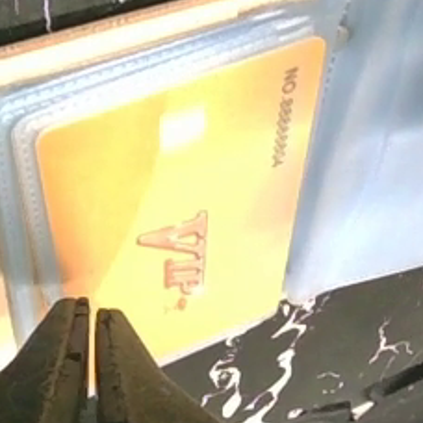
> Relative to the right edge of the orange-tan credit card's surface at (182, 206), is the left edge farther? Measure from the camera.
No
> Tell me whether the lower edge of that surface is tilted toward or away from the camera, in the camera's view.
Away from the camera
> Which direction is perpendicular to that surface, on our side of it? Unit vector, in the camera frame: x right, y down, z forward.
x=0.47, y=0.66, z=-0.59
